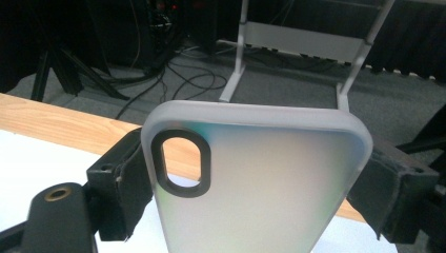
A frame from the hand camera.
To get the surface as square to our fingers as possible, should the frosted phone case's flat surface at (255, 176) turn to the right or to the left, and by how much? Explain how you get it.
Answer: Normal (right, down, forward): x=-0.04, y=0.55, z=-0.84
Fingers: x=-0.01, y=-0.31, z=0.95
Result: Turn it right by 2°.
